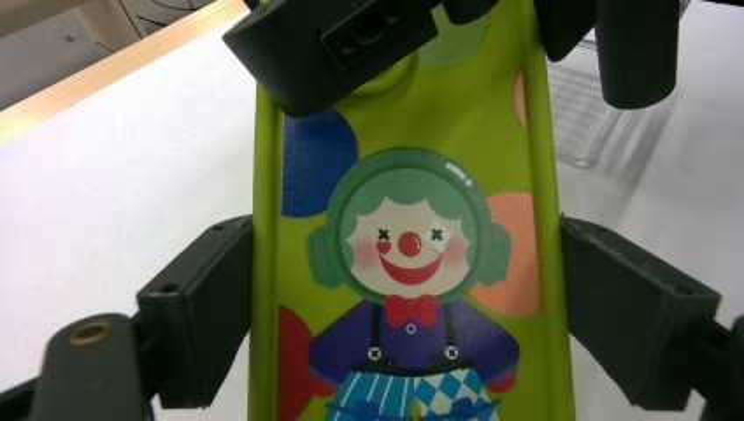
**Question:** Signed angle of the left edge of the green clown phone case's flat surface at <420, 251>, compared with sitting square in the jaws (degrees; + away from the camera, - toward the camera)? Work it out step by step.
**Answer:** Normal (right, down, forward): x=0.00, y=-0.11, z=-0.99
Line between the fingertips: x=1.00, y=0.00, z=0.00
Result: 0

